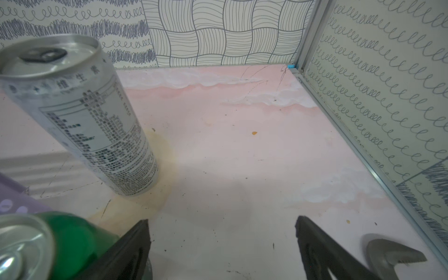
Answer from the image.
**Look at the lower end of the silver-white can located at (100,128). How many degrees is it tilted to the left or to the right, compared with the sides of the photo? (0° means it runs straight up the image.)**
right by 35°

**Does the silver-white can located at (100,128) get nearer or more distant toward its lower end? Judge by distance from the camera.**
more distant

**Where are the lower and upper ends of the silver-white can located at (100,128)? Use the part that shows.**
(145,191) and (36,38)

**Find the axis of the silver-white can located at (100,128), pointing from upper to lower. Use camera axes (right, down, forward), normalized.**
[-0.04, 0.66, 0.75]

